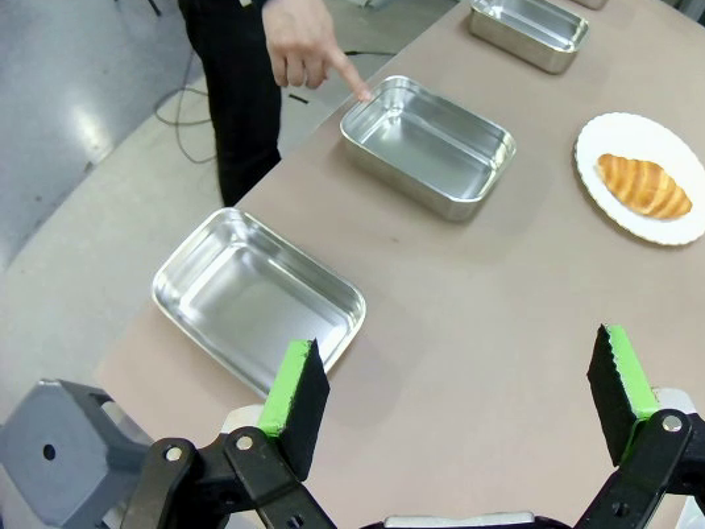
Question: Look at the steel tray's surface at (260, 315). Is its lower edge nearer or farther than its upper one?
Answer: Nearer.

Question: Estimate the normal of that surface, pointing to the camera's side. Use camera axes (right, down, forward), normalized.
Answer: [0.01, -0.43, -0.90]

